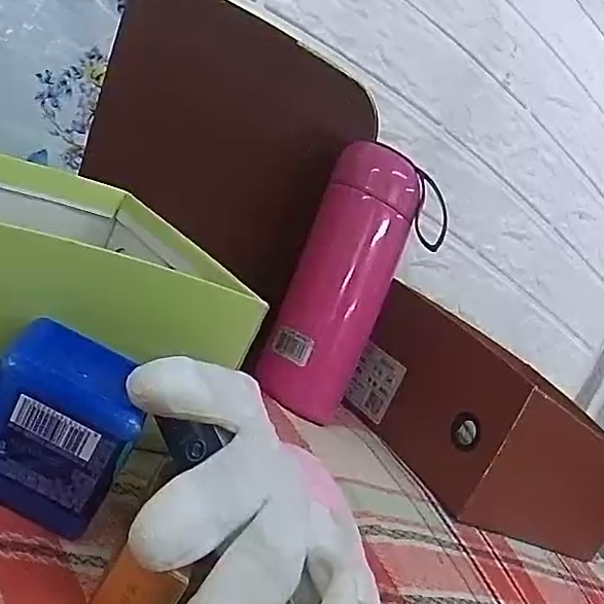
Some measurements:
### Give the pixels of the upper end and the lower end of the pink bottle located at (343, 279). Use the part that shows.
(388, 146) and (289, 410)

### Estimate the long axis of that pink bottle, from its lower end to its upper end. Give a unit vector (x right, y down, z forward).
[0.41, -0.91, 0.06]

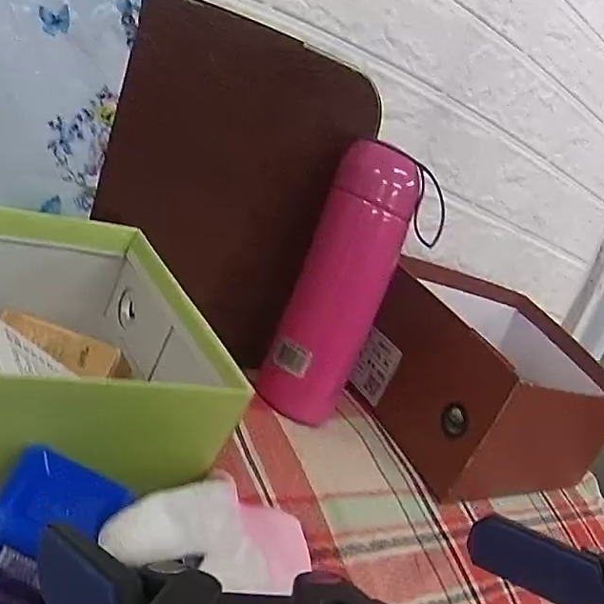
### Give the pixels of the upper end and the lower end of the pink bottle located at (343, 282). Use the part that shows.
(388, 145) and (287, 416)

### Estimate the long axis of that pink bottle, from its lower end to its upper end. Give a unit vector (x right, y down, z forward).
[0.39, -0.91, -0.12]

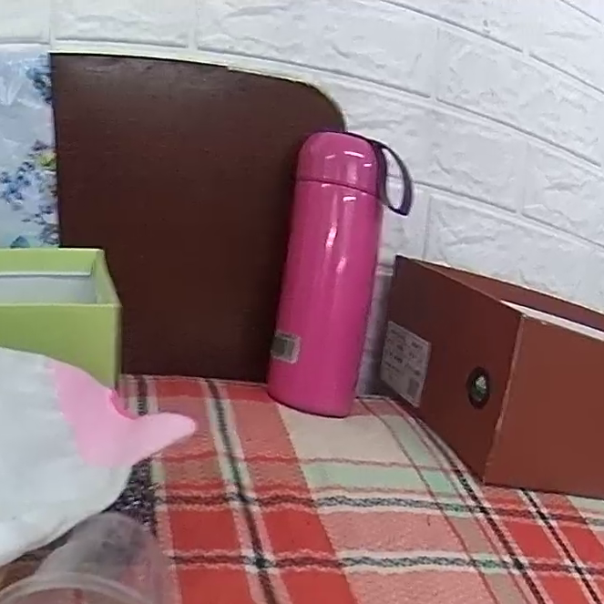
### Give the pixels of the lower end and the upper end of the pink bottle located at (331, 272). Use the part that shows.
(306, 411) and (346, 133)

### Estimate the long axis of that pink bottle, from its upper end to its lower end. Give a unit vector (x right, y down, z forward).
[-0.20, 0.98, -0.02]

